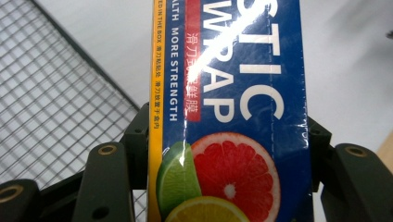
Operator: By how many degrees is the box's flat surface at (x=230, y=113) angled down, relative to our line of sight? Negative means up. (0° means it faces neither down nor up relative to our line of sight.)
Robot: -7
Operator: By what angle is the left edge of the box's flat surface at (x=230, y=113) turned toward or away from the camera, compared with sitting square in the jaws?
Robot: 1 degree away
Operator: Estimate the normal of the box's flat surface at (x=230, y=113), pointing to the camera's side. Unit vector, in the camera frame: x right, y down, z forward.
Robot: [-0.02, -0.13, -0.99]
